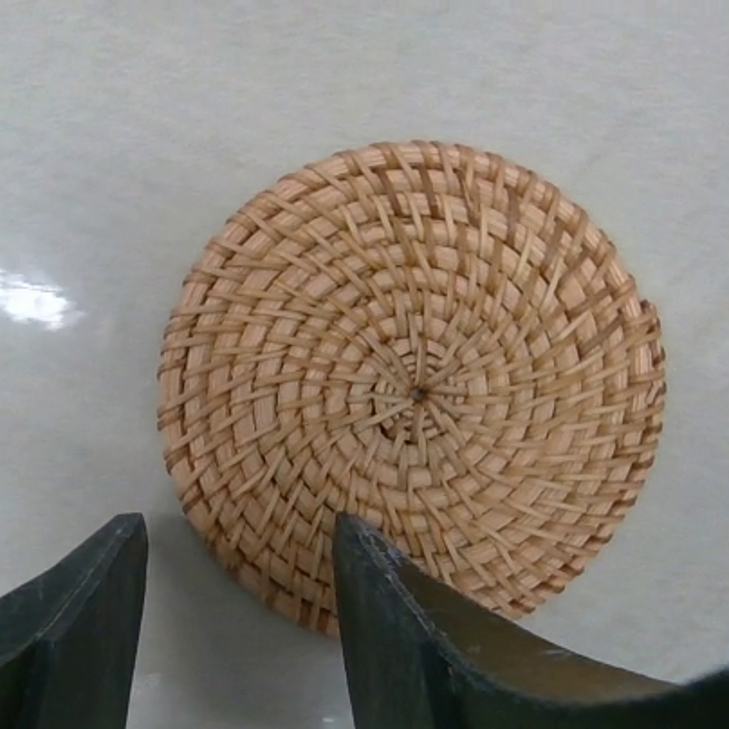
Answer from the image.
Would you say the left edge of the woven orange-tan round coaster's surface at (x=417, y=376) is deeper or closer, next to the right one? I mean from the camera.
Closer
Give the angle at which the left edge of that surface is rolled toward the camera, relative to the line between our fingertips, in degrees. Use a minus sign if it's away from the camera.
-1
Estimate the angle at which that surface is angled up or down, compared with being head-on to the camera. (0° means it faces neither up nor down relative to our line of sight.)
3 degrees up
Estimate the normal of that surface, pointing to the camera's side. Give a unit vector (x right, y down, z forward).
(0.15, -0.07, -0.99)
